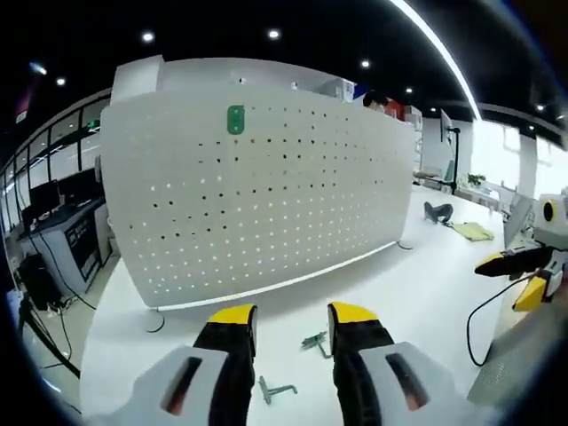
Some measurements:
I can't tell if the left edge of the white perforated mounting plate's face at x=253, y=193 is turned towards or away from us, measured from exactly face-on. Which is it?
Towards us.
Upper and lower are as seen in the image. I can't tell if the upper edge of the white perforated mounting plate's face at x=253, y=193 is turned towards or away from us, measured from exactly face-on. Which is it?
Towards us.
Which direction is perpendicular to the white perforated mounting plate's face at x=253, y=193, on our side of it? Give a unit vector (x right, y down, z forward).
(0.41, 0.31, -0.86)
